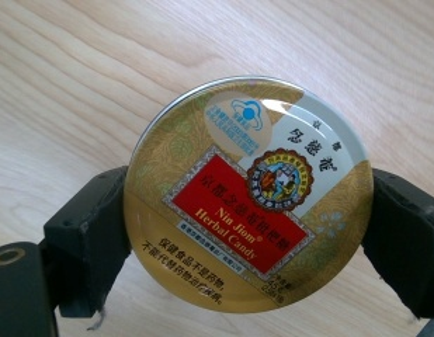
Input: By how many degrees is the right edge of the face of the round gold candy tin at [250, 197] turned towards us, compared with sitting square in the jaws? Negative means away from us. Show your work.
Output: Normal (right, down, forward): (0.05, 0.27, -0.96)
Line between the fingertips: (1.00, 0.01, 0.00)
Result: -3
